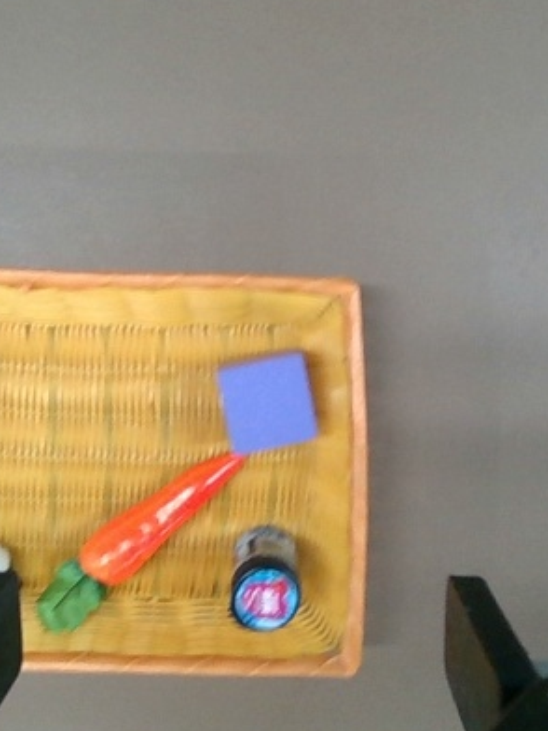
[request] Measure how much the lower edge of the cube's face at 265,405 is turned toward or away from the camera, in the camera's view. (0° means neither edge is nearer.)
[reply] Away from the camera by 7 deg.
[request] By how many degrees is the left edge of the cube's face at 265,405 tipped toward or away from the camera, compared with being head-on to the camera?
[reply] Toward the camera by 2 deg.
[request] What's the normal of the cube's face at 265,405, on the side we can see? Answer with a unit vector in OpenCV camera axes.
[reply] x=0.04, y=0.06, z=-1.00
